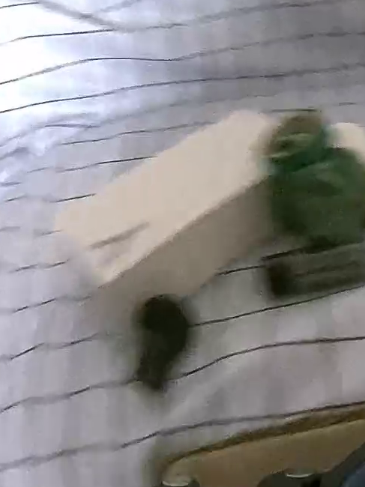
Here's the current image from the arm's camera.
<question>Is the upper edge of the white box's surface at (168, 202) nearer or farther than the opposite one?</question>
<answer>Farther</answer>
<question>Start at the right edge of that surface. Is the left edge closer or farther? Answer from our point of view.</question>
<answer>Farther</answer>
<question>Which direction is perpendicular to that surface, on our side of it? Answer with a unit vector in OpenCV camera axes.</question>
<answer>[-0.26, -0.73, -0.64]</answer>
